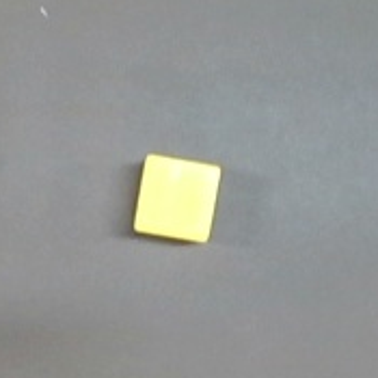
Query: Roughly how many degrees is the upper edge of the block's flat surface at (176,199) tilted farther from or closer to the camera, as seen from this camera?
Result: Farther by 2 degrees.
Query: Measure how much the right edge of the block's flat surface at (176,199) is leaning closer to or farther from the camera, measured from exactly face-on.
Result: Farther by 1 degree.
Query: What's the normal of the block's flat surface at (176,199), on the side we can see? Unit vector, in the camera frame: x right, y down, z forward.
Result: x=0.04, y=-0.05, z=-1.00
